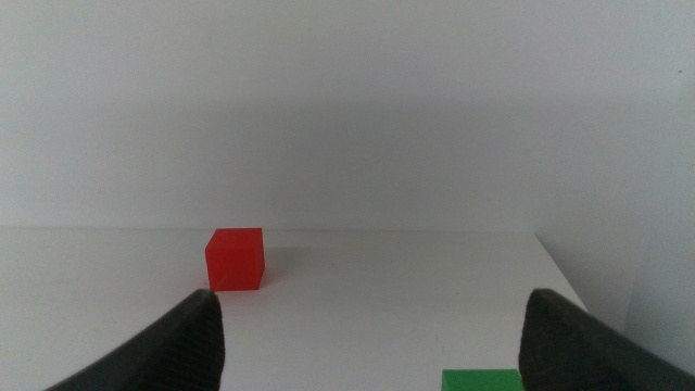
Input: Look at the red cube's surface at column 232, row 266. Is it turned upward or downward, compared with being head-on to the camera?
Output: Downward
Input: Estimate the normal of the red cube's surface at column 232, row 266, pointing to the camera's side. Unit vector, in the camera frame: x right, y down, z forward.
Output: x=0.06, y=0.38, z=-0.92
